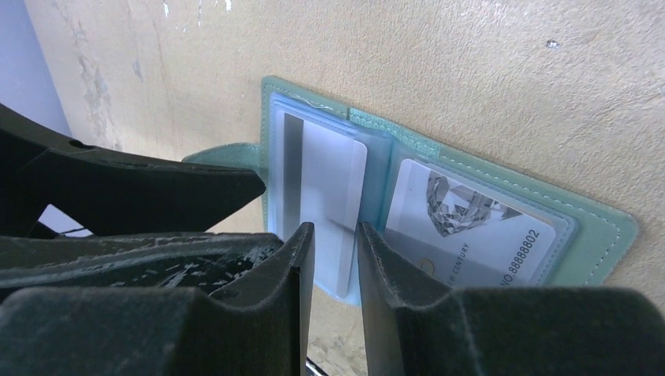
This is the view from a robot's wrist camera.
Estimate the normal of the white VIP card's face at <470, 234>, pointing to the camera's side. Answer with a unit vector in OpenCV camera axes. [-0.64, 0.28, -0.72]
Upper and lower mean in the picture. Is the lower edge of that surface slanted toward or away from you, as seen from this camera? Away.
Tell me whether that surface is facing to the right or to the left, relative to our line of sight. Left.
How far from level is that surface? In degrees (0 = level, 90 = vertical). 4 degrees.
